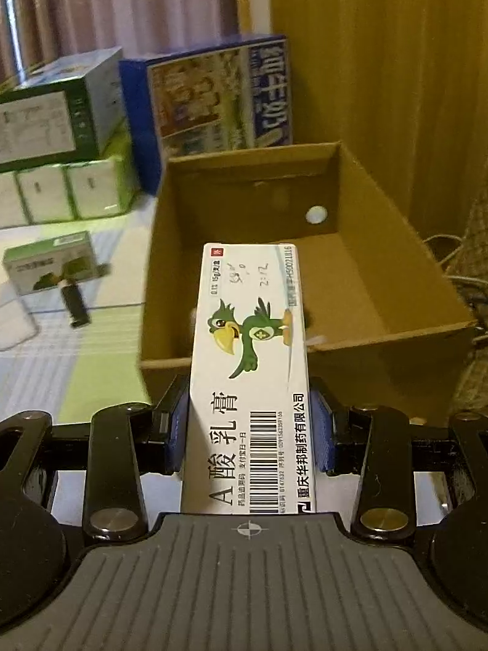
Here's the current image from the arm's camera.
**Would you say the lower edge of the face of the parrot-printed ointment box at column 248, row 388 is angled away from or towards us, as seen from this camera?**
Towards.

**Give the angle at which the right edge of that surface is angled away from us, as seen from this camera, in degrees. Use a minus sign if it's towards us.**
0

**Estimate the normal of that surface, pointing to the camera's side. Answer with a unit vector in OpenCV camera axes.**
(-0.01, -0.60, -0.80)

